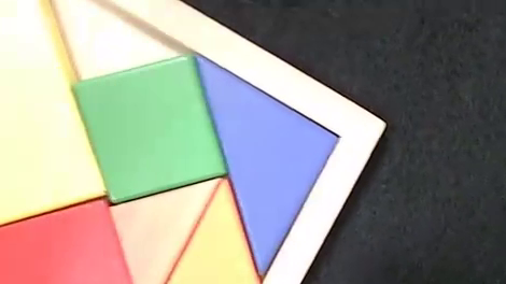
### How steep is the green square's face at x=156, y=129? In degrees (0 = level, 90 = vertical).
1 degree

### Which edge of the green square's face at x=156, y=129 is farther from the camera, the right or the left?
The left edge

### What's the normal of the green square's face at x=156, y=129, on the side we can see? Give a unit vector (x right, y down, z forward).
(-0.14, -0.12, -0.98)

